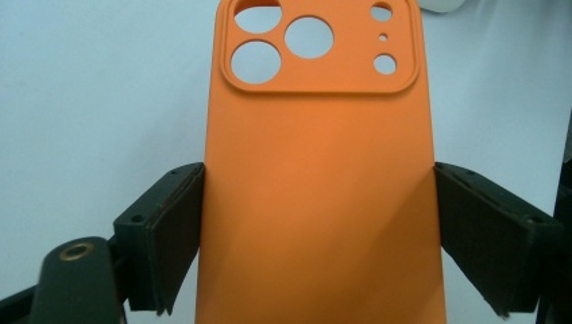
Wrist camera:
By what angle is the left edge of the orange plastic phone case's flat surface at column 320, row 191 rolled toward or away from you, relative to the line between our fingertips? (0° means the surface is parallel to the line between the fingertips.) 0°.
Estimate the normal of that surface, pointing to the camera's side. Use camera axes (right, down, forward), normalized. x=0.01, y=-0.17, z=-0.99
